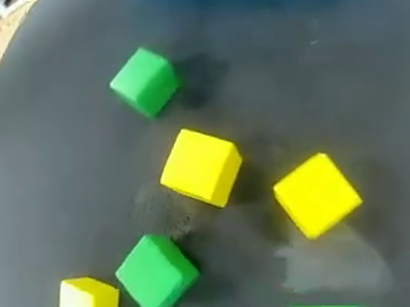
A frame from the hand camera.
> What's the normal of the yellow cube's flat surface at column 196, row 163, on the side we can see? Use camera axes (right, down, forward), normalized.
(-0.31, -0.26, -0.91)
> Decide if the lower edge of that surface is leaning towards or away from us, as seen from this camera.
Towards
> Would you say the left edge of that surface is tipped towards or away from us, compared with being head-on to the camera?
Away
